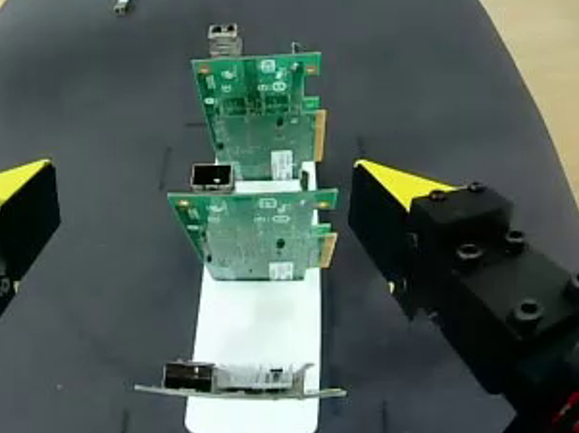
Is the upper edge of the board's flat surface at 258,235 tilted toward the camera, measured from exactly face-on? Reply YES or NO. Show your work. Normal (right, down, forward): (0.03, 0.91, -0.41)
Result: YES
